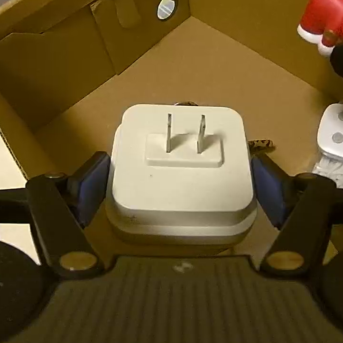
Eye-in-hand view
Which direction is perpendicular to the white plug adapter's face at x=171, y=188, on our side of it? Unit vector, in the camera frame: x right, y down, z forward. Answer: [0.01, -0.57, -0.82]
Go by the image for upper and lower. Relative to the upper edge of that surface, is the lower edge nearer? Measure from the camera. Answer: Yep
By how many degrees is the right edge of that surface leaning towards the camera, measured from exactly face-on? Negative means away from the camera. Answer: -1
